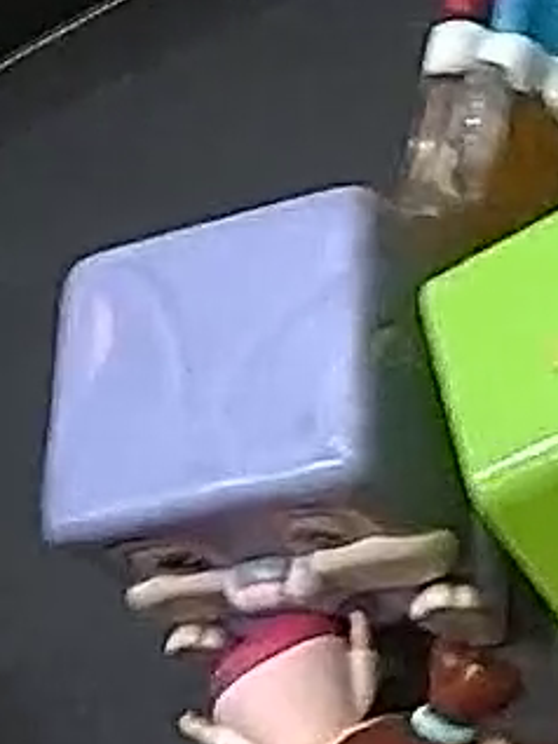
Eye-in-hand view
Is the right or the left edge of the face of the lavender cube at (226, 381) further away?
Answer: left
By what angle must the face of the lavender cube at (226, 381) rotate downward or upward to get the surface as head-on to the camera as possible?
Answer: turn it 26° down
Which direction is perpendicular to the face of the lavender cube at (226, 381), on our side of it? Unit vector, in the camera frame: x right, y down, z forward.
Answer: [-0.48, -0.39, -0.79]
